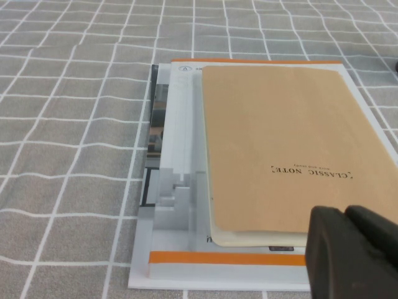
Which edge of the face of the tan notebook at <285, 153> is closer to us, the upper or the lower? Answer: Lower
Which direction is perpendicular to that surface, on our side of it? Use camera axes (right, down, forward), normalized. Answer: x=0.04, y=-0.78, z=-0.63
